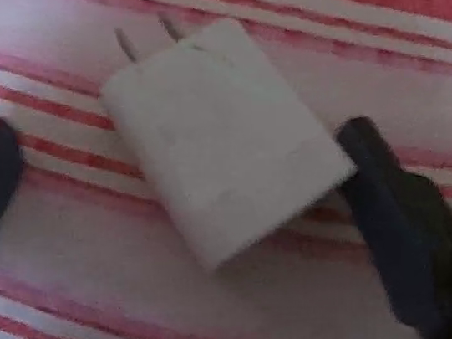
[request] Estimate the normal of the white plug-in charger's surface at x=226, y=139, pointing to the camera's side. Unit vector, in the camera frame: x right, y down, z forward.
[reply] x=-0.08, y=-0.21, z=-0.97
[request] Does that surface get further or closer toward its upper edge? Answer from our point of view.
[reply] Further
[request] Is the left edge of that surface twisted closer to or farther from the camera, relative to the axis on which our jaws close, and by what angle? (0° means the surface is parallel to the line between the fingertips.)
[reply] 11 deg farther from the camera
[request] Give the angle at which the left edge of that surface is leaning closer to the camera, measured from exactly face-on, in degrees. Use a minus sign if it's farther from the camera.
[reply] -5
